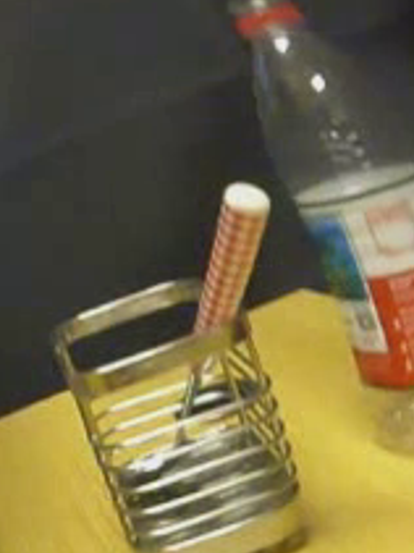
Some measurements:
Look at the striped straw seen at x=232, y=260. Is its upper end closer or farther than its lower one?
closer
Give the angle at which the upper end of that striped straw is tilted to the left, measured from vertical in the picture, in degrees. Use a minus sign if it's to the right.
-17
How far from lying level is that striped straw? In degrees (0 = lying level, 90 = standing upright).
49 degrees
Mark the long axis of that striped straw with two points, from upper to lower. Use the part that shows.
x=253, y=185 and x=208, y=334
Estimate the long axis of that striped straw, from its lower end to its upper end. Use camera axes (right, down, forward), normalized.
x=0.22, y=-0.74, z=-0.64
